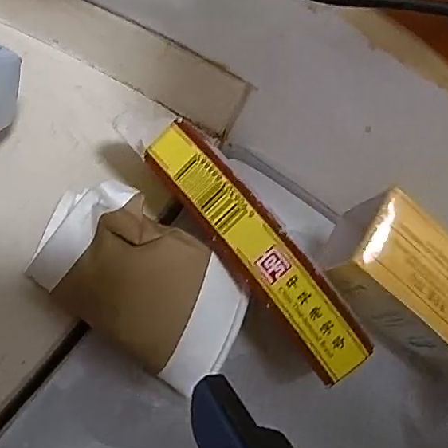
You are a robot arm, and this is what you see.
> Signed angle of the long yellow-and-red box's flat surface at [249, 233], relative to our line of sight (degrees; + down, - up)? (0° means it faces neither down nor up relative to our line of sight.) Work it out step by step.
Normal (right, down, forward): [-0.17, -0.06, -0.98]
Result: -2
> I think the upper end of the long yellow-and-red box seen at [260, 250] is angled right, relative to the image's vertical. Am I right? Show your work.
Ends: upper [156, 136]; lower [353, 371]
Result: no
